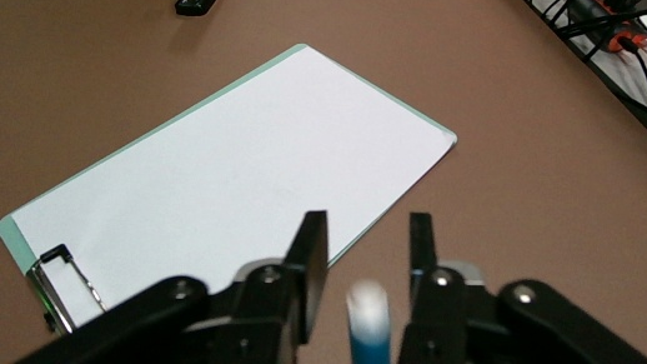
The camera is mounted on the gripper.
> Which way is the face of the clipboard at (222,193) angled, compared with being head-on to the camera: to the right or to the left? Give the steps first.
Normal (right, down, forward): (-0.10, -0.61, -0.78)
Result: Left.
